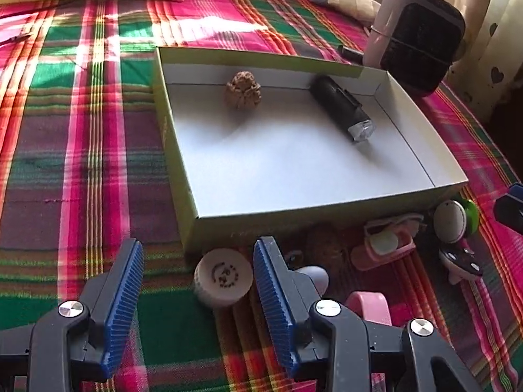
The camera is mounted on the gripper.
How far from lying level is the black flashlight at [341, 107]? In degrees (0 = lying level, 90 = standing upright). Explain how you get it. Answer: Ends: upper [312, 78]; lower [369, 137]
Axis, lower to upper (right, down, forward): (-0.52, -0.78, 0.35)
Up: (0.32, -0.56, -0.76)
Result: 0 deg
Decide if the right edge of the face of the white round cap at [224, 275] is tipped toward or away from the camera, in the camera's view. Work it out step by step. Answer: Normal (right, down, forward): (0.31, -0.52, -0.80)
Result: away
